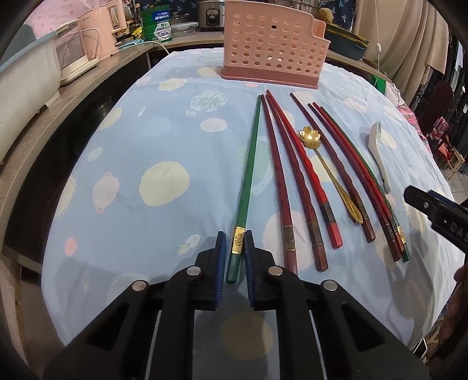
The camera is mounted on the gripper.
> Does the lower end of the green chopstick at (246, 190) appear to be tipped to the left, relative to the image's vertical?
Yes
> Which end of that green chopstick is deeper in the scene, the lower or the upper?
The upper end
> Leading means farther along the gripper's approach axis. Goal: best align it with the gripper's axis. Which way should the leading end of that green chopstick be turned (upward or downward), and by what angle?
Turn it 42 degrees downward
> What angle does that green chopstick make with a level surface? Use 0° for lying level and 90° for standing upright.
0 degrees
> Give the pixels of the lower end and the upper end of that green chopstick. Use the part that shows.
(230, 284) and (259, 95)
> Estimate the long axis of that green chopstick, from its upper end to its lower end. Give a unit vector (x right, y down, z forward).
(-0.16, 0.83, -0.54)
